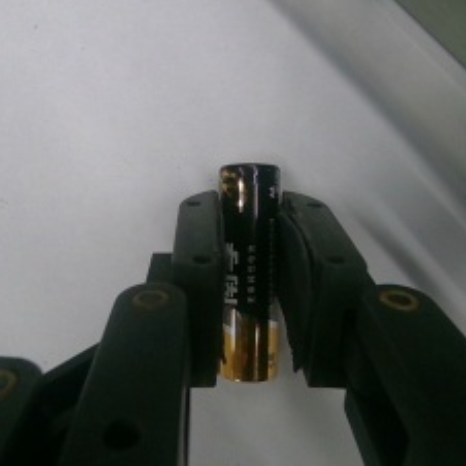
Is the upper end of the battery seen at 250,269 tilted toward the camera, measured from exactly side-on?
yes

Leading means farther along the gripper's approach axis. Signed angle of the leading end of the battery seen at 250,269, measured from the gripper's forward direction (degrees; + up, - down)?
75

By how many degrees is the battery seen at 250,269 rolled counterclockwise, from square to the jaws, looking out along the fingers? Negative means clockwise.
0

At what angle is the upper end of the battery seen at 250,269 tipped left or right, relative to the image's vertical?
0 deg

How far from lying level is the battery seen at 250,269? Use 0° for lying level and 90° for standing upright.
4 deg

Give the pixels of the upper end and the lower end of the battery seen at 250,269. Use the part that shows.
251,163 and 250,381

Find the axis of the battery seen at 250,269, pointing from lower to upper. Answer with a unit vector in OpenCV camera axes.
(0.00, -1.00, -0.08)

